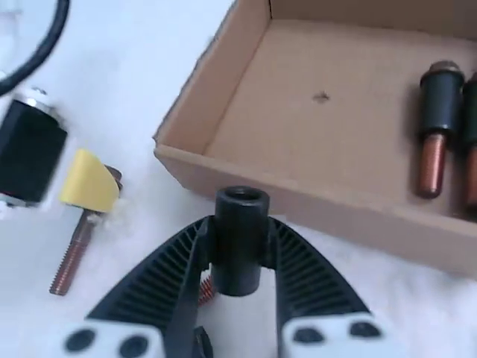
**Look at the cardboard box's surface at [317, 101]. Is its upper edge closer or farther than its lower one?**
Farther

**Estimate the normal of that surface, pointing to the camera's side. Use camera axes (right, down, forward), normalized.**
[-0.23, -0.46, -0.86]

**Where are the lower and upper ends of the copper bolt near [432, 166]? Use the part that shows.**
[429, 198] and [435, 133]

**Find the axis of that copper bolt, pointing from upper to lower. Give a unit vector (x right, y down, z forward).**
[-0.26, 0.91, -0.32]

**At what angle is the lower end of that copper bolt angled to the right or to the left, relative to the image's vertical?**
To the left by 5 deg

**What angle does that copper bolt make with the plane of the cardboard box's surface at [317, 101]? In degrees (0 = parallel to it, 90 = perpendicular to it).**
5 deg

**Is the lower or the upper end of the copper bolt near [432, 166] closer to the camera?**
The lower end

